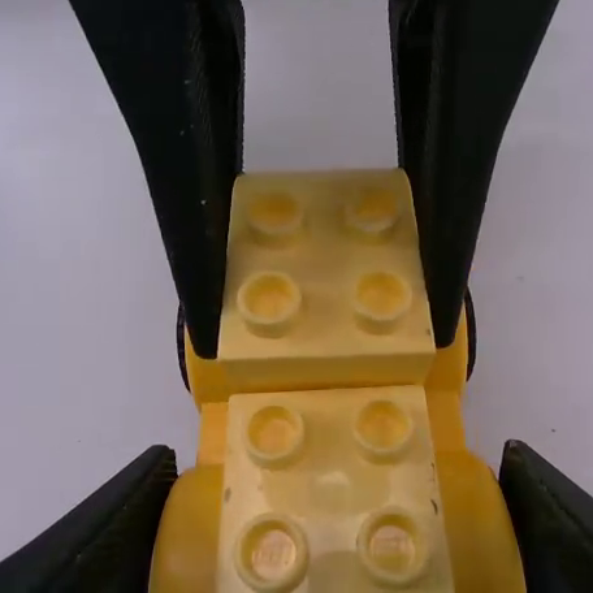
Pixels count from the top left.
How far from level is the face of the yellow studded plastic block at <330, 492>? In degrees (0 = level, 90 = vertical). 2 deg
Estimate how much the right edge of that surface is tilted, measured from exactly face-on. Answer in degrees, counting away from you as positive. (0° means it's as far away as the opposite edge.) -2
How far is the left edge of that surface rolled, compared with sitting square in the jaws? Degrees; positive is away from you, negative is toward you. 1
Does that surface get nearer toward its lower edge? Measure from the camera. Yep
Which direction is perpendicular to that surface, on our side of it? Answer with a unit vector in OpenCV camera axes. (-0.08, -0.52, -0.85)
